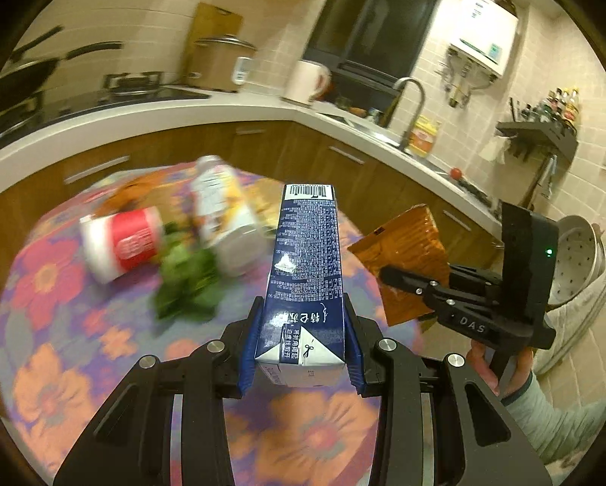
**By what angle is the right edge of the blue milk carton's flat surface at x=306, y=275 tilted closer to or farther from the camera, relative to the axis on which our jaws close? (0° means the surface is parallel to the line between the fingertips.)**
Closer by 4°.

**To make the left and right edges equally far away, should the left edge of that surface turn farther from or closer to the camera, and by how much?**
Turn it closer to the camera by 3°.

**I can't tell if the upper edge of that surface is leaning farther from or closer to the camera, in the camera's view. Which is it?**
Farther.

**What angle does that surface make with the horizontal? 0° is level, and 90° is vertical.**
23°.

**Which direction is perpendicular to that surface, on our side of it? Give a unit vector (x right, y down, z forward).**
[-0.06, -0.65, -0.76]

